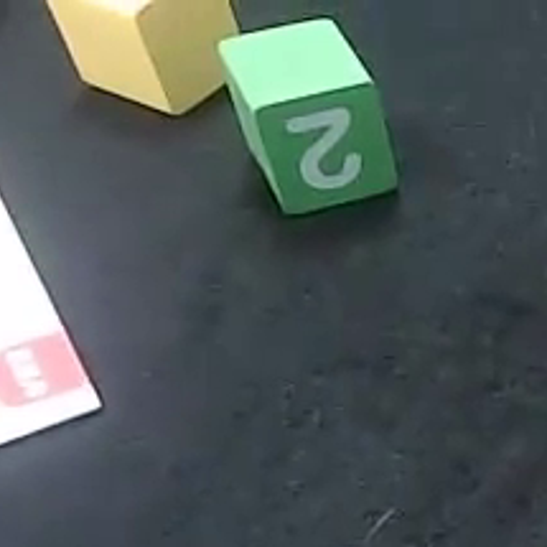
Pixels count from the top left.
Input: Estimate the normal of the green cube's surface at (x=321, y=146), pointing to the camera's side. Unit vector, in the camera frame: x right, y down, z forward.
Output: x=0.19, y=0.53, z=-0.83
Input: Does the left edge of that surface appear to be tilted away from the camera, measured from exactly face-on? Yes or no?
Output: No.
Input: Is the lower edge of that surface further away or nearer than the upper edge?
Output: Further away.
